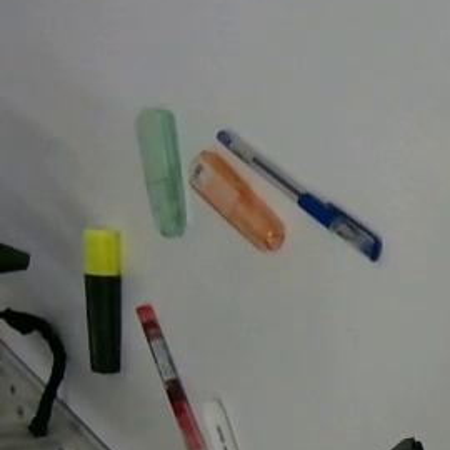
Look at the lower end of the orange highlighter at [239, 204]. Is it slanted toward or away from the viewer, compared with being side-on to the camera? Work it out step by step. Ends: lower [280, 246]; upper [194, 158]
Axis, upper to lower (right, down, forward): [0.53, 0.59, -0.61]
Result: Toward
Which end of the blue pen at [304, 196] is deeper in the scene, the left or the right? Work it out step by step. Ends: right [381, 253]; left [217, 133]
Axis, left to right (right, down, forward): [0.52, 0.45, -0.72]
Result: Left
